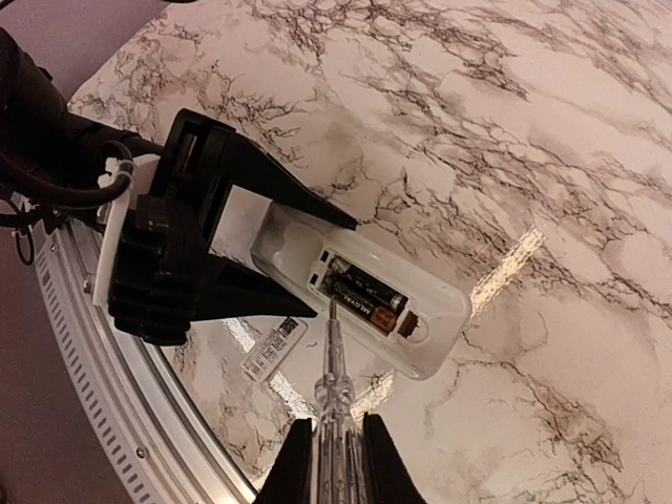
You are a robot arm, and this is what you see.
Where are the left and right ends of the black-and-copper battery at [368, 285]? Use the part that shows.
[331, 262] and [404, 307]

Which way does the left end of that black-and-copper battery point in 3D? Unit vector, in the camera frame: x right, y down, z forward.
[-0.75, -0.45, 0.49]

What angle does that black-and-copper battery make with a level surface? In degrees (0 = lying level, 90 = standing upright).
9°

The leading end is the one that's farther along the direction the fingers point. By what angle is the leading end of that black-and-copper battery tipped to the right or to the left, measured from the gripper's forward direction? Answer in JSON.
{"direction": "left", "degrees": 48}

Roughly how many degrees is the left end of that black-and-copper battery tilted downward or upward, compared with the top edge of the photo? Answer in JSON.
{"direction": "up", "degrees": 32}

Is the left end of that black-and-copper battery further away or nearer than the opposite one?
further away

